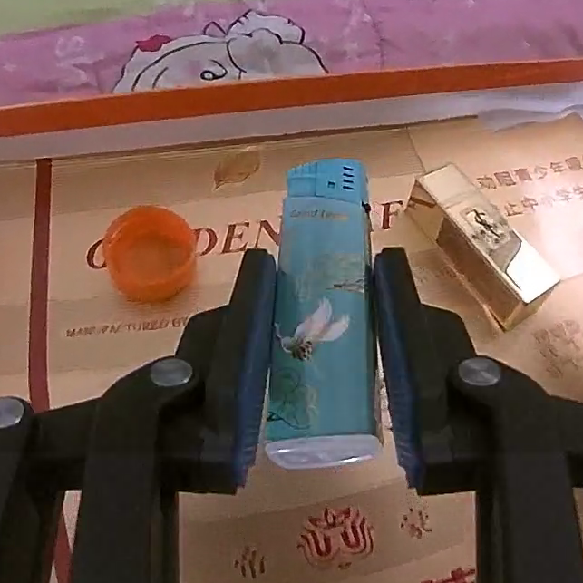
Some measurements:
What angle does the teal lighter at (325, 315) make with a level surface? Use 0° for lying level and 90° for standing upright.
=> 3°
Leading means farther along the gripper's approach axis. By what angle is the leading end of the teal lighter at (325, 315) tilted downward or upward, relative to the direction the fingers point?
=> 35° upward
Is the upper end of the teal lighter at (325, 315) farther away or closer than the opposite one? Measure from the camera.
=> Farther away
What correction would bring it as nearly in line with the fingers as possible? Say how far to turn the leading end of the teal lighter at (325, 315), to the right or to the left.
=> Turn it 2° to the left
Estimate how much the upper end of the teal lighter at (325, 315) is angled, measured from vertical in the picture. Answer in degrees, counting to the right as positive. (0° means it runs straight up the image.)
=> 2
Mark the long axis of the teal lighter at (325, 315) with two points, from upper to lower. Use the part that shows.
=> (330, 158) and (320, 470)
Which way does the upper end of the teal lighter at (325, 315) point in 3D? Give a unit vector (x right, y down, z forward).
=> (0.06, -0.92, 0.38)
